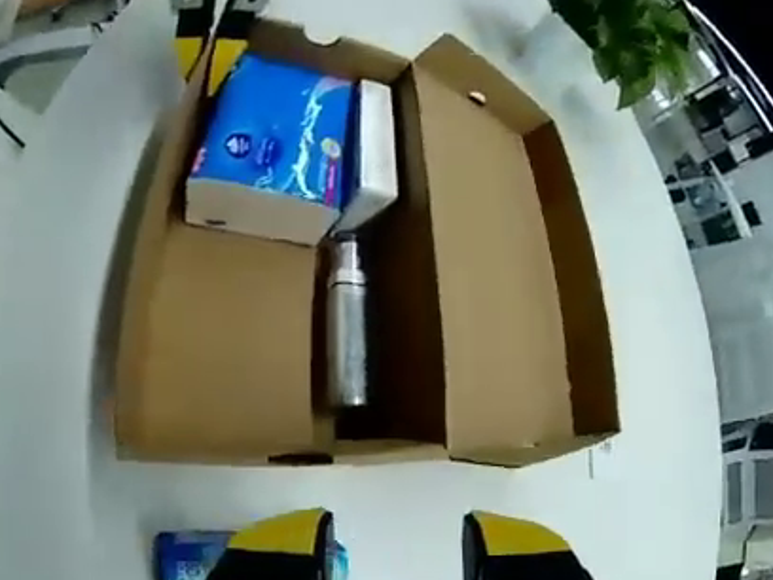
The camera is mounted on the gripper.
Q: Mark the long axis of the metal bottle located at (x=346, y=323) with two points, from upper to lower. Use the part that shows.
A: (x=345, y=237) and (x=349, y=408)
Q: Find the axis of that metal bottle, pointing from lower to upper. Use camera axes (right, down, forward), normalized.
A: (-0.06, -0.91, 0.41)
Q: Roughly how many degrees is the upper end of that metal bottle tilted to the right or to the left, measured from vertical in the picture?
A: 1° to the left
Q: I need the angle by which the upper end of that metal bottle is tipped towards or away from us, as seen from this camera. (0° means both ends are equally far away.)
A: 21° away from us
